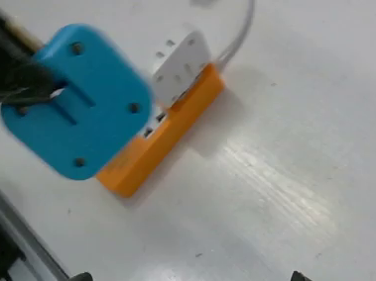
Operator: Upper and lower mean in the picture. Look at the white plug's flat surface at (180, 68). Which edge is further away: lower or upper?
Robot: Lower.
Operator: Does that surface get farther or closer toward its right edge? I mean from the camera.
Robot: Farther.
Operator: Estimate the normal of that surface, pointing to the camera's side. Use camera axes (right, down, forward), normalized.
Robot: (0.67, 0.55, -0.50)
